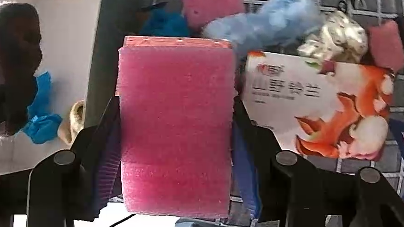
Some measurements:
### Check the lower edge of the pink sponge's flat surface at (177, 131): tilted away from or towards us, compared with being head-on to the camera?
away

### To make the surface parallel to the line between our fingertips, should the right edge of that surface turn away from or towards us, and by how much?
turn it 5° away from us

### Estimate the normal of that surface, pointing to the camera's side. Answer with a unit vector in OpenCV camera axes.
(0.00, 0.23, -0.97)

